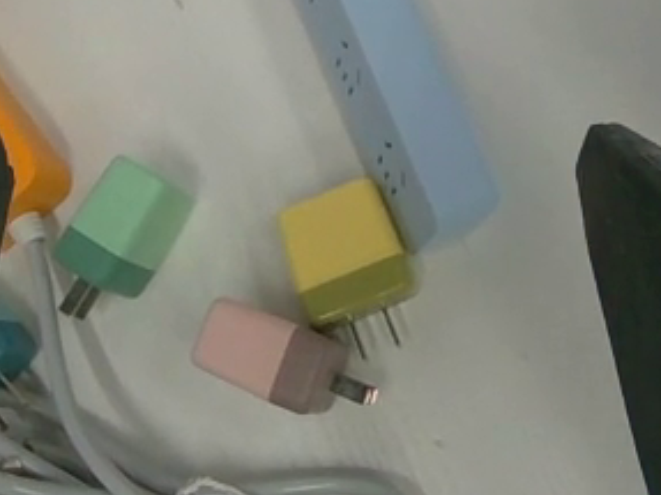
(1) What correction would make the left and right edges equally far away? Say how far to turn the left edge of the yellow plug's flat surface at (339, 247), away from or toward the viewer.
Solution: Turn it 10° toward the viewer.
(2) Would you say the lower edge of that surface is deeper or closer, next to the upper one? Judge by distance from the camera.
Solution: Closer.
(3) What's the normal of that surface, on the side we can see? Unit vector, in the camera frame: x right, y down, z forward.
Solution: (-0.19, -0.21, -0.96)
